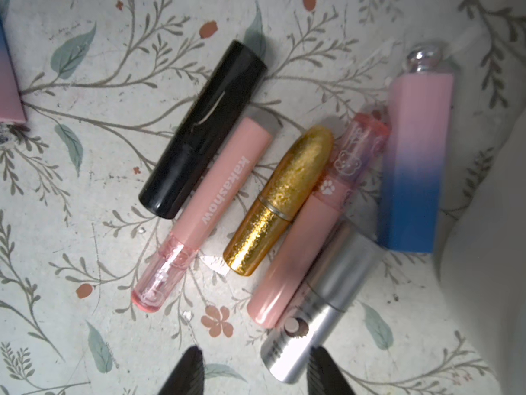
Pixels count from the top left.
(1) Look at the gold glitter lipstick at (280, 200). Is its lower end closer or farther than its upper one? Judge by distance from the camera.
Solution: Farther.
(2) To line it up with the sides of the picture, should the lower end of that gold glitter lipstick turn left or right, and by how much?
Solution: Turn it 33 degrees right.
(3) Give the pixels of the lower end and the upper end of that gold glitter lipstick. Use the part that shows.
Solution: (234, 270) and (327, 128)
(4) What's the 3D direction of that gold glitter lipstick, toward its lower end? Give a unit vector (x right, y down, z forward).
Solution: [-0.56, 0.81, 0.17]
